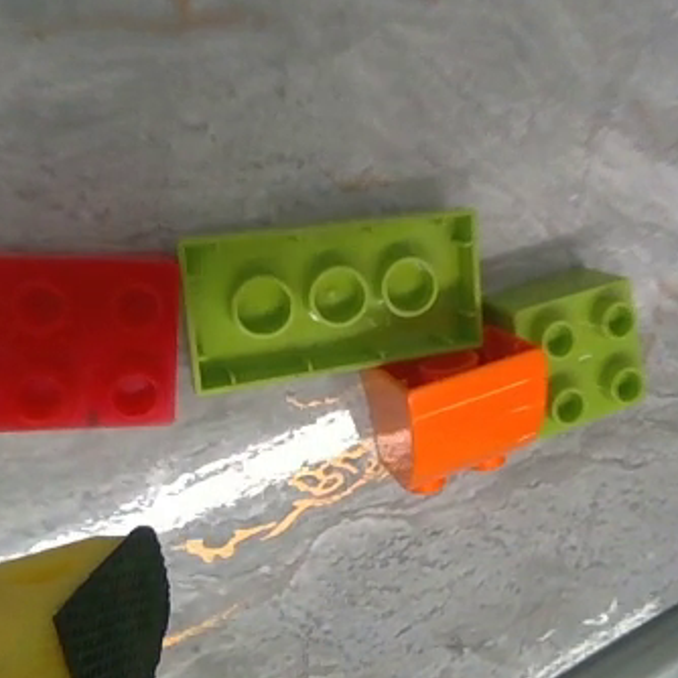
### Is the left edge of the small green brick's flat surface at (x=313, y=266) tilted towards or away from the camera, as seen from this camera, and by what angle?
13° towards

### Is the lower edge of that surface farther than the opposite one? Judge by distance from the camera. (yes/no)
Yes

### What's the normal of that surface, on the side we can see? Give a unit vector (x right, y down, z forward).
x=0.25, y=0.26, z=-0.93

